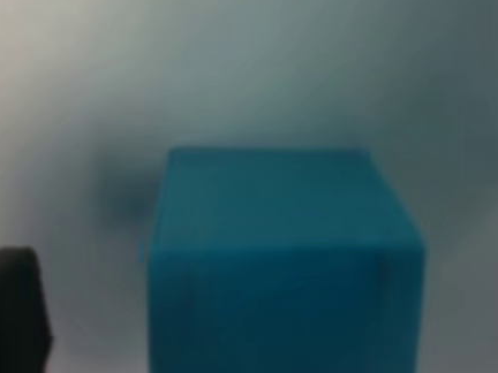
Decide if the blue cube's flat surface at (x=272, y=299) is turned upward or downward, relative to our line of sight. Down
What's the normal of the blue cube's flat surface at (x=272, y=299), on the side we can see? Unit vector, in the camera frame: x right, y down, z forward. (0.08, 0.33, -0.94)
